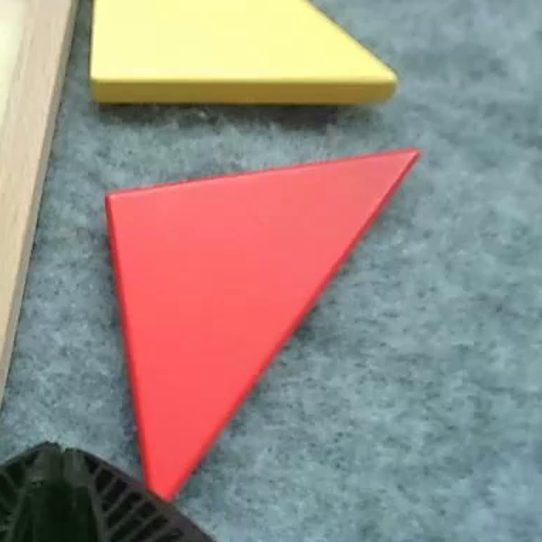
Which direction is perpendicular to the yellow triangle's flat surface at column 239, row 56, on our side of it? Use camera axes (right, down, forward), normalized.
[0.23, -0.32, -0.92]

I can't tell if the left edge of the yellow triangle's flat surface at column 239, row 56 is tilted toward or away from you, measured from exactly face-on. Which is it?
Toward.

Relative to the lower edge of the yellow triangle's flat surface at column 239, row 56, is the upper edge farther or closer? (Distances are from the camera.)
Farther.

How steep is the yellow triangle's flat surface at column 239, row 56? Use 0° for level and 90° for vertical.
1 deg.

